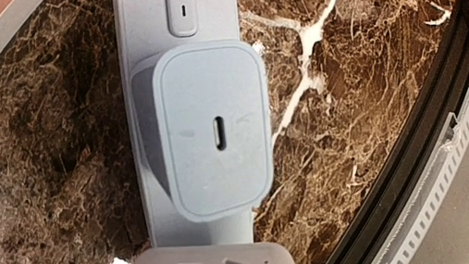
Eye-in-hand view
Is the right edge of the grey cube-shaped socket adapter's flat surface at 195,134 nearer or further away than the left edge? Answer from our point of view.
Further away.
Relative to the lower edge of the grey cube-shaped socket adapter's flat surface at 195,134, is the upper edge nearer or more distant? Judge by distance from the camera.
Nearer.
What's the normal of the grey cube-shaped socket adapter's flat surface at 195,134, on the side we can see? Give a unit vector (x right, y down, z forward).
(0.35, 0.14, -0.93)
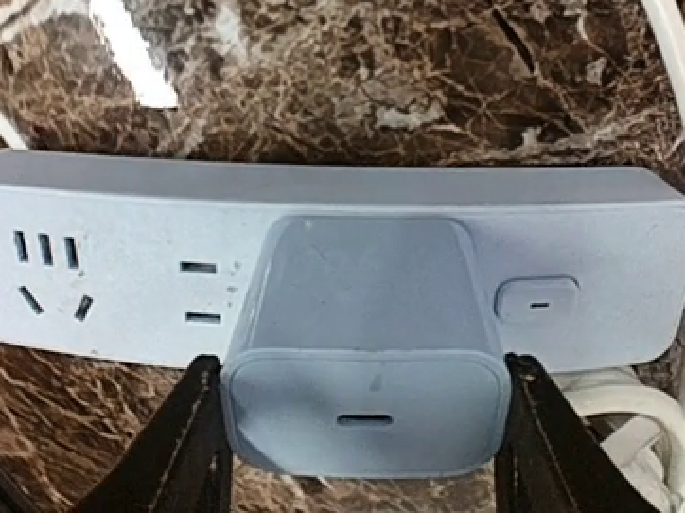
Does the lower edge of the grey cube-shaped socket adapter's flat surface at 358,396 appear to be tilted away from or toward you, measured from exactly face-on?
Away.
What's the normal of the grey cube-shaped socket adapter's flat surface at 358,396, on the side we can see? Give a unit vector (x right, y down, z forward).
(-0.05, 0.48, -0.87)
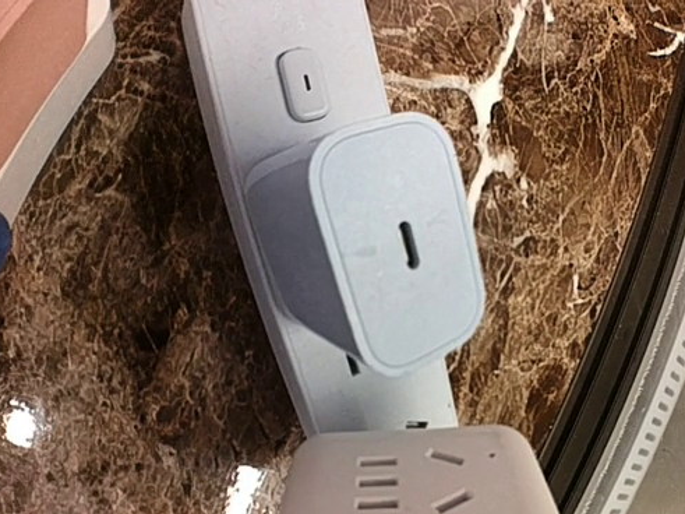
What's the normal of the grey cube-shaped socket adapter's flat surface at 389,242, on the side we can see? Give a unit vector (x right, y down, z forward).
(0.38, 0.06, -0.92)
